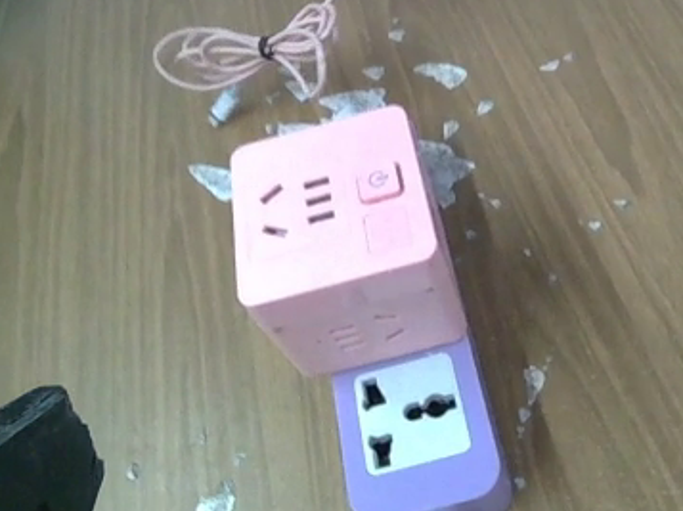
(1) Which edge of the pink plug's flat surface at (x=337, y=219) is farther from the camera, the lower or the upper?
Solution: upper
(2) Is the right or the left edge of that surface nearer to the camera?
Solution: right
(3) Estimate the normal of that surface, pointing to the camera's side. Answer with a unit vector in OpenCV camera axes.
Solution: x=-0.27, y=-0.47, z=-0.84
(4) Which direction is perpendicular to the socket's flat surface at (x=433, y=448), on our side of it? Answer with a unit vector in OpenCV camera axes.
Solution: x=-0.27, y=-0.50, z=-0.82
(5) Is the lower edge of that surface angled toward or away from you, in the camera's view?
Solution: toward
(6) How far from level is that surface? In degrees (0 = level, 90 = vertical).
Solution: 0 degrees
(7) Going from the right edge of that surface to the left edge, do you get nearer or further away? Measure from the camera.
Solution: further away
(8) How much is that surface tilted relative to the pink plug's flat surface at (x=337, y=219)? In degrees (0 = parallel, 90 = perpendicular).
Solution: 2 degrees
